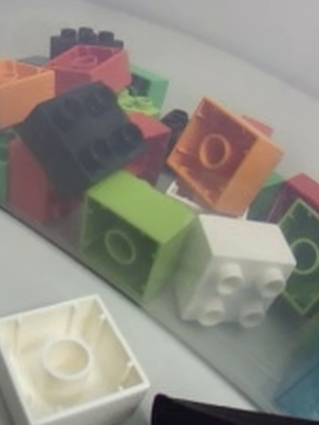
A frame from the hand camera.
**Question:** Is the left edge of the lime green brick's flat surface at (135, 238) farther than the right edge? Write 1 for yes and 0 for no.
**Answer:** 1

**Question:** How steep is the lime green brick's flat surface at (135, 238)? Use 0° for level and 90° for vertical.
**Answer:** 84 degrees

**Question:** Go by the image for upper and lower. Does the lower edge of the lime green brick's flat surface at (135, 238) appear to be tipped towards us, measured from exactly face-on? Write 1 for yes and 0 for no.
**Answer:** 0

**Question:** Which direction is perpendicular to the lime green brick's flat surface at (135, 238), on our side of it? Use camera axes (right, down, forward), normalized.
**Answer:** (-0.56, 0.45, -0.69)

